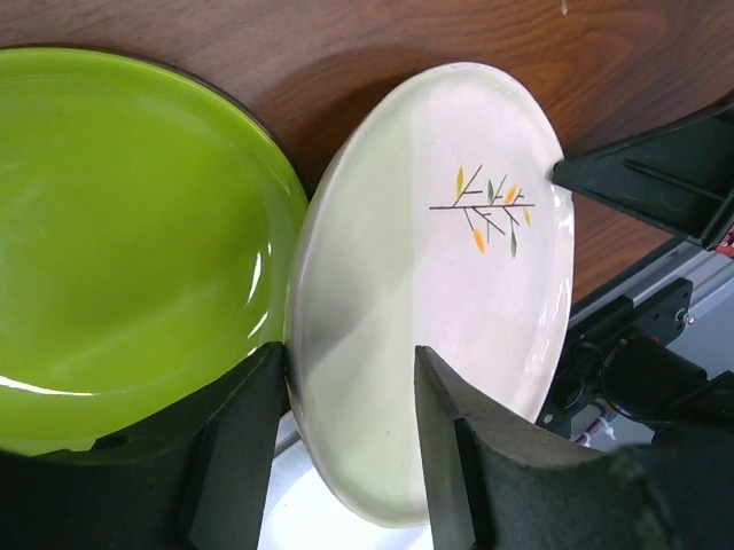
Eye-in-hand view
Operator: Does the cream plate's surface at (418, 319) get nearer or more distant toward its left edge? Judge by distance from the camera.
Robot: nearer
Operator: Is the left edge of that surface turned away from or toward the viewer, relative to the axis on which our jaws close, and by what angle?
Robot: toward by 43 degrees
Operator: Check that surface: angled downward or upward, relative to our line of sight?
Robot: down
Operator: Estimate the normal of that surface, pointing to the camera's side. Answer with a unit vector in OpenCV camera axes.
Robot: x=0.68, y=0.14, z=-0.72
